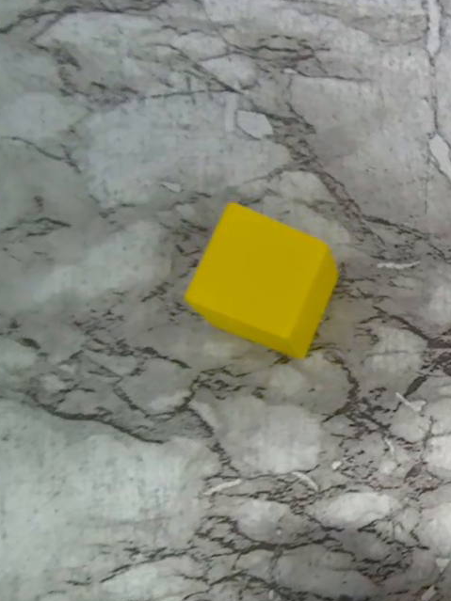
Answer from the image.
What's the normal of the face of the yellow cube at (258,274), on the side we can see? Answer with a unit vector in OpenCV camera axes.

x=-0.23, y=-0.23, z=-0.95

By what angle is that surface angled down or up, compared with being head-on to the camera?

15° up

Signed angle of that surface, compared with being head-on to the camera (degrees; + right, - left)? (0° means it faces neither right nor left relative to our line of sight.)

-11

